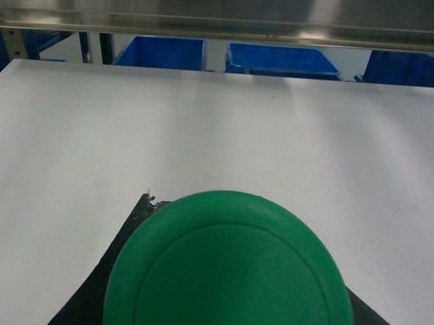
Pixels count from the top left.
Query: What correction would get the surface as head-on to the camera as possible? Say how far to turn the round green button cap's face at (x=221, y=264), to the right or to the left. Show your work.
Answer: Normal (right, down, forward): [0.06, -0.30, -0.95]
Result: turn it left by 4°
